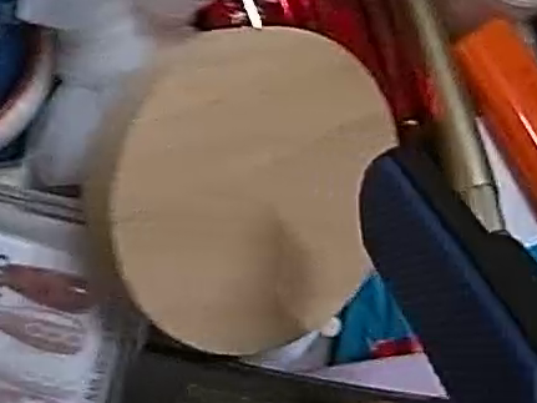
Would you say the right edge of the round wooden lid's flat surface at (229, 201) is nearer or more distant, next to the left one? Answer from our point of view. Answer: More distant
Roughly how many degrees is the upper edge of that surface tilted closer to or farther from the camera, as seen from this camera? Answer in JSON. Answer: {"direction": "closer", "degrees": 10}
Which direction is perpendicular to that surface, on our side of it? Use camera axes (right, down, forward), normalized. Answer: (0.60, 0.14, -0.78)
